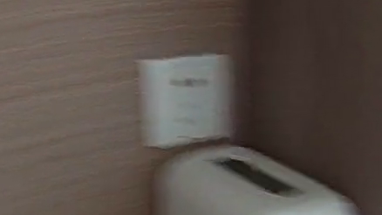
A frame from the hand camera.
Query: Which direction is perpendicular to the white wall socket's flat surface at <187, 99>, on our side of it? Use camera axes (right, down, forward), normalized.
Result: [0.53, 0.20, -0.83]
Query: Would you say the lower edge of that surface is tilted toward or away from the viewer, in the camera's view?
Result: away from the viewer
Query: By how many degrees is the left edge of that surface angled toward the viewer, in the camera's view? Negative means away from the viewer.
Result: 32
